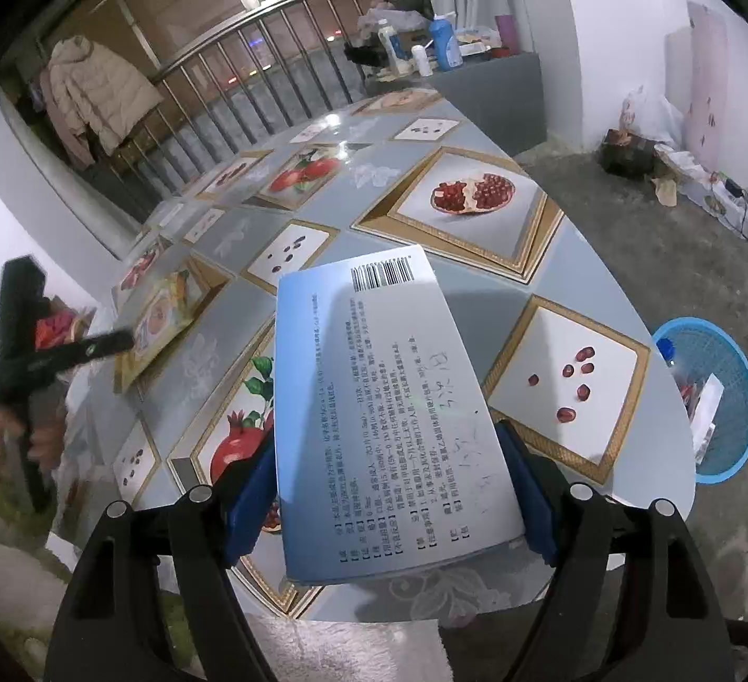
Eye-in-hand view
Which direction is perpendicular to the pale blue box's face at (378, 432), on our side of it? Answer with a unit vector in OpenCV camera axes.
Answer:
(-0.16, -0.60, -0.78)
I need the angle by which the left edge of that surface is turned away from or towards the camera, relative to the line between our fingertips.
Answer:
7 degrees away
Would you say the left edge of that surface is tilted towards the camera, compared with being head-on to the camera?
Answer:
nope
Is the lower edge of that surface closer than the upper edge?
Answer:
yep
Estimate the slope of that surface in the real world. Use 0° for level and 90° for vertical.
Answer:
11 degrees
